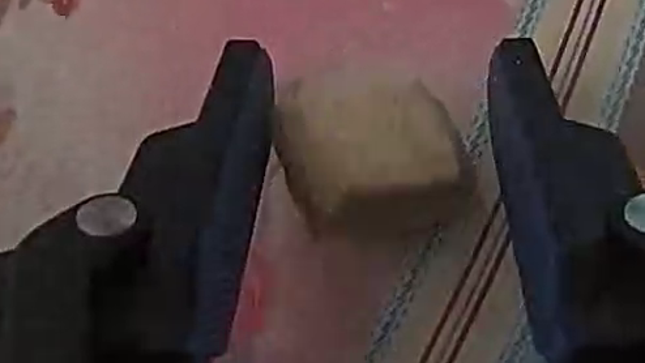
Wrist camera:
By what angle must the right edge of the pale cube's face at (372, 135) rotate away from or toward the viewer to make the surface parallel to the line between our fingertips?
turn it away from the viewer by 3°
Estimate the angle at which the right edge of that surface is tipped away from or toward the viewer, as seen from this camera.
toward by 3°
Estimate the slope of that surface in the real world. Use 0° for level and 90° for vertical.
10°
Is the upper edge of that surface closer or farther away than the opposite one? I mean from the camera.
farther away
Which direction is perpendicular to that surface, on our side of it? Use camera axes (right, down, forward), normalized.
[-0.11, -0.28, -0.95]
